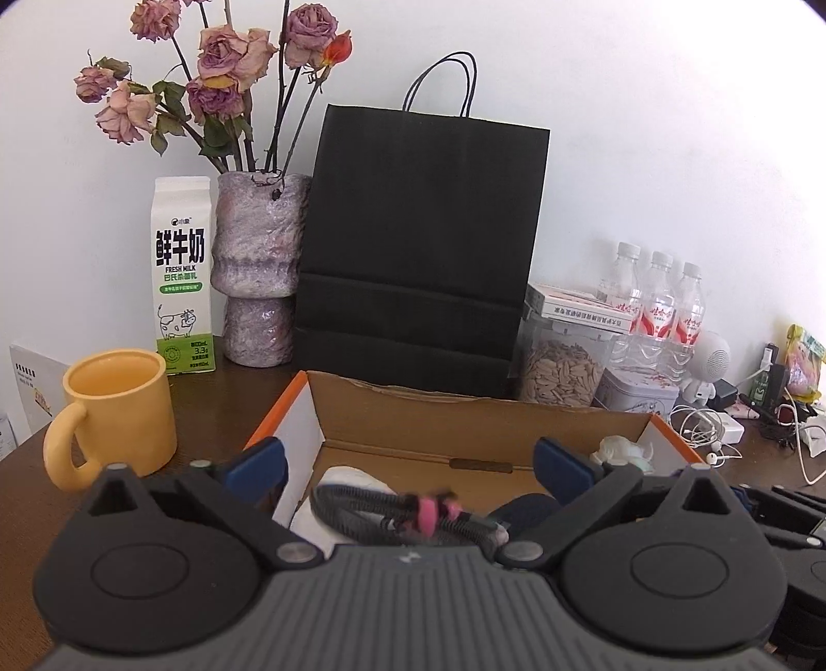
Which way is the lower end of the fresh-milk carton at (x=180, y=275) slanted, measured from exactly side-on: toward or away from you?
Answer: Away.
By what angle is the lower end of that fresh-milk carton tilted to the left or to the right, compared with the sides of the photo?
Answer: 1° right.
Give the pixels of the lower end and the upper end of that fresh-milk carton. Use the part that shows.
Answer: (x=187, y=374) and (x=184, y=176)
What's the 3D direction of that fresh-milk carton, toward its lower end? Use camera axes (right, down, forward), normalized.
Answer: (-0.10, 0.95, 0.28)
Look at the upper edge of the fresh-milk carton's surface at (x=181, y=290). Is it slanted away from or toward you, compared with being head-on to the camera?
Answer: Toward.
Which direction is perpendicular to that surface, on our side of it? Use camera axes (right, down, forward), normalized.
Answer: (0.55, 0.30, -0.78)
